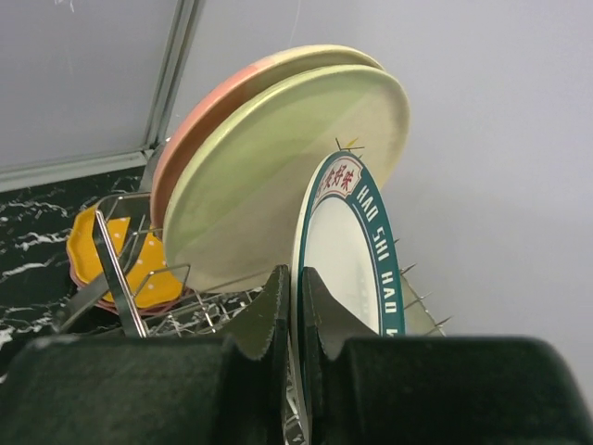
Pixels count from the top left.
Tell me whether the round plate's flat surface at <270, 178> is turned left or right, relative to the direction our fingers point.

right

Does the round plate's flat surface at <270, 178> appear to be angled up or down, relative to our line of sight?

down

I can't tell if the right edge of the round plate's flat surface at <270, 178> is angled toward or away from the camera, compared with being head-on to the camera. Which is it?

away

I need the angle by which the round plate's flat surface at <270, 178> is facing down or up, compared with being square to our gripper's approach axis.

5° down

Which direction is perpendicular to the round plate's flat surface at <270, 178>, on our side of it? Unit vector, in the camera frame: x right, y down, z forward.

(0.58, 0.66, -0.48)

